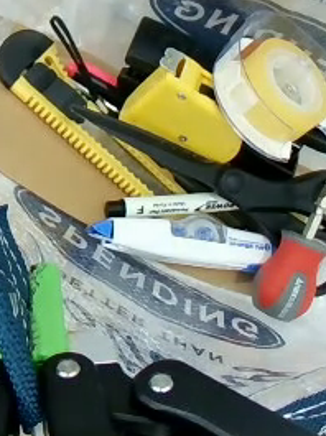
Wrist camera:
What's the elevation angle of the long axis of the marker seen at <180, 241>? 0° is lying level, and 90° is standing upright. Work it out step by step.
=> Ends: right <272, 250>; left <89, 231>
Axis, left to right (right, down, forward): x=0.90, y=0.11, z=0.43
Up: x=0.30, y=-0.01, z=-0.95
Result: 8 degrees
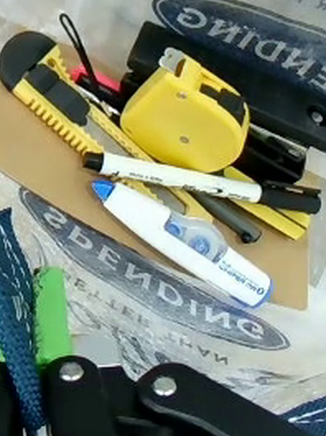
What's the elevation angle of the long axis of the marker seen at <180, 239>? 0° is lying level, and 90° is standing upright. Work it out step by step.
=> Ends: right <267, 296>; left <92, 183>
Axis, left to right (right, down, forward): x=0.81, y=0.53, z=0.25
Up: x=0.27, y=-0.03, z=-0.96
Result: 2 degrees
